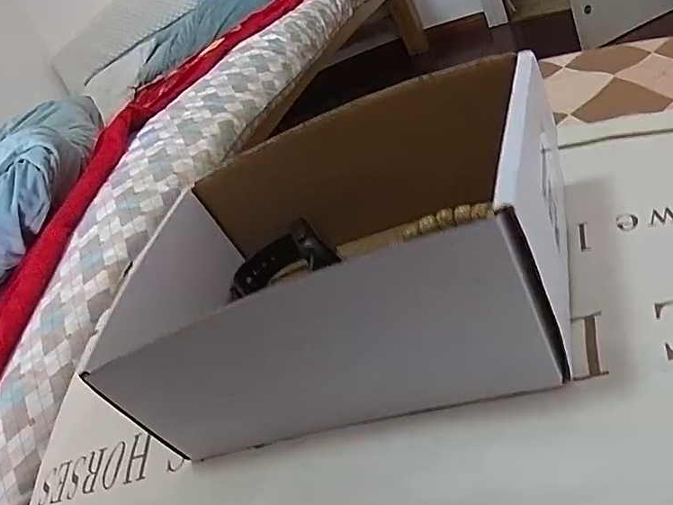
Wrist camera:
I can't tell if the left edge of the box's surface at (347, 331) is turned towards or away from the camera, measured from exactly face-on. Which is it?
Away from the camera

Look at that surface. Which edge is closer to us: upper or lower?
The upper edge

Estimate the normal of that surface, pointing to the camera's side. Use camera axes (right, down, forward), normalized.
[-0.21, 0.64, -0.73]

